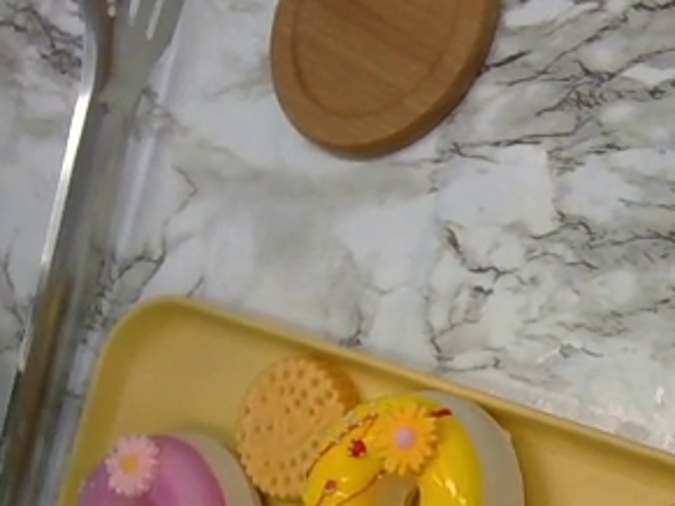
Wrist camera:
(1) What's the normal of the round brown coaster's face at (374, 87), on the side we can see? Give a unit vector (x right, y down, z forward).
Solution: [-0.62, -0.31, -0.72]
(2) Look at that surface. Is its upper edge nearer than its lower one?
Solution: no
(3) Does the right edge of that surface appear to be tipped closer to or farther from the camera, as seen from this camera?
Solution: closer
